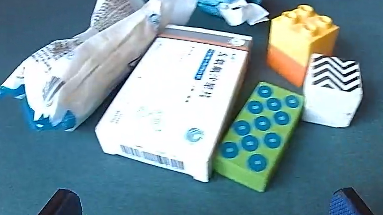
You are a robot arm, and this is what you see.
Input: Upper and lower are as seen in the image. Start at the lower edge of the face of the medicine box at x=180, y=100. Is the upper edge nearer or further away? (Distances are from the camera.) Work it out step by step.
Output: Normal (right, down, forward): (-0.08, -0.64, -0.76)
Result: Further away.
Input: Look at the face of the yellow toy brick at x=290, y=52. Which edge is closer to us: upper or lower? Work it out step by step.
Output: Normal (right, down, forward): (-0.80, 0.48, -0.36)
Result: Upper.
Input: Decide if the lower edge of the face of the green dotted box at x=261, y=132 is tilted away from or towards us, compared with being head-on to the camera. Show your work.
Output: Normal (right, down, forward): (-0.07, -0.65, -0.76)
Result: Towards.
